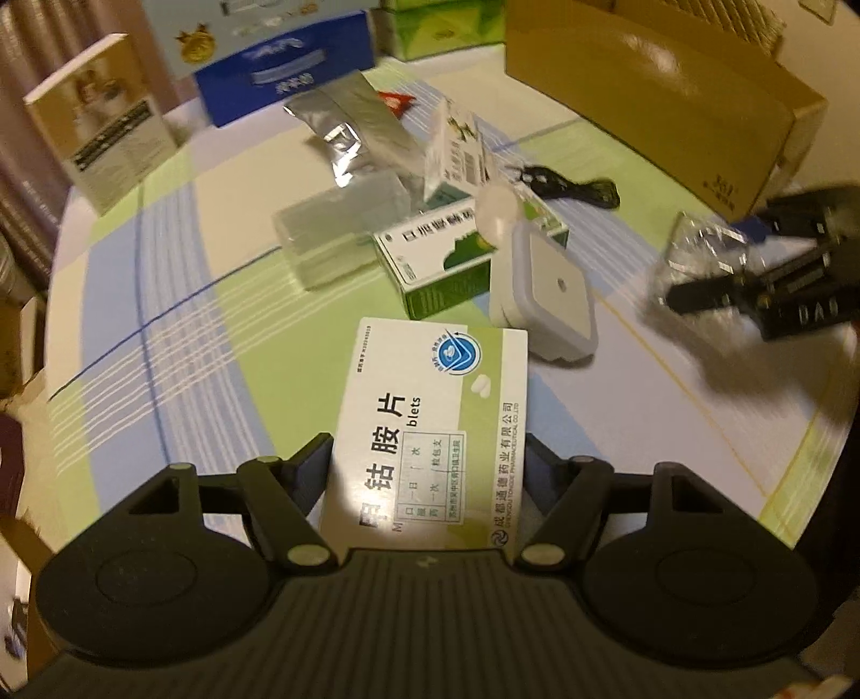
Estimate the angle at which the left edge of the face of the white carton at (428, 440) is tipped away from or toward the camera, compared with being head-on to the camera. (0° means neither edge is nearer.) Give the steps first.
Normal (right, down, forward): (-0.03, -0.44, -0.90)
Result: away from the camera by 2 degrees
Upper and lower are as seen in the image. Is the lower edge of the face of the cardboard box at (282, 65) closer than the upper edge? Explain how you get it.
Normal (right, down, forward): (0.50, 0.73, -0.46)
Result: no
